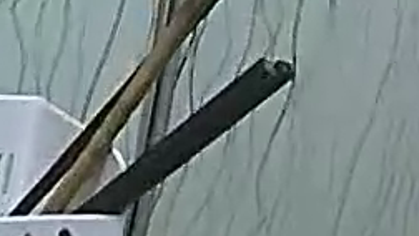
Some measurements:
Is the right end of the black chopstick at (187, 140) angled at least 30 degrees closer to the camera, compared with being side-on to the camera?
No
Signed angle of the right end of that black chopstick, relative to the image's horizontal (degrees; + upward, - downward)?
39
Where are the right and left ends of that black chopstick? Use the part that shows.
(287, 59) and (85, 220)
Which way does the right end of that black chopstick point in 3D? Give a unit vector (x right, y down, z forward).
[0.75, -0.59, -0.29]
